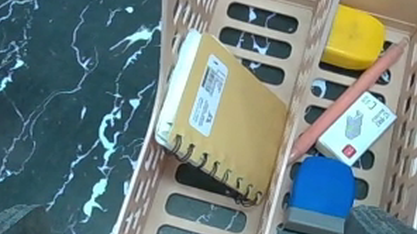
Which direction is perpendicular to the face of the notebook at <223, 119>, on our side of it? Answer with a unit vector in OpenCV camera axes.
[0.73, -0.06, -0.68]
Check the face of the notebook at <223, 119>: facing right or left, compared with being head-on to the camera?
Right.
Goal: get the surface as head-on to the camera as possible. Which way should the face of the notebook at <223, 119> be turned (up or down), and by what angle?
Turn it 5 deg down.
